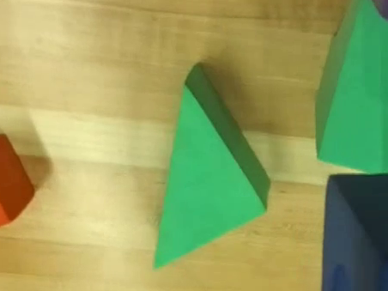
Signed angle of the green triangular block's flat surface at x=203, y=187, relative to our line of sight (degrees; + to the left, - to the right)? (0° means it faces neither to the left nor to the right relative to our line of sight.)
9
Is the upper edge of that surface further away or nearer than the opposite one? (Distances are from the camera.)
nearer
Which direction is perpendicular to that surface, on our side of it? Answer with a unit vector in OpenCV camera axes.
[-0.16, 0.34, -0.93]
